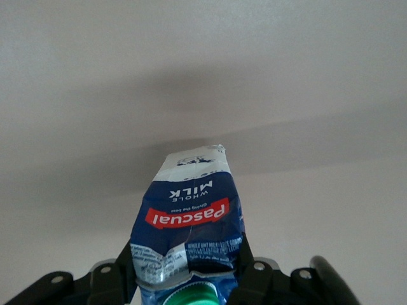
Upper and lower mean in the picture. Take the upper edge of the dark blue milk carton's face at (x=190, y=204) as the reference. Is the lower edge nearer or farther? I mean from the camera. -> Nearer.
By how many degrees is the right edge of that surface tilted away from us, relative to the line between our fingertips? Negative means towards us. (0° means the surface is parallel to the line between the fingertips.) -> -9
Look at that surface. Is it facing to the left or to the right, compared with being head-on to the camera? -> To the left.
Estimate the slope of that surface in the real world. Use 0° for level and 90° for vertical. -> 82 deg.
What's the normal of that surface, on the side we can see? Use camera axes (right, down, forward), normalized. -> x=-0.16, y=-0.95, z=-0.27
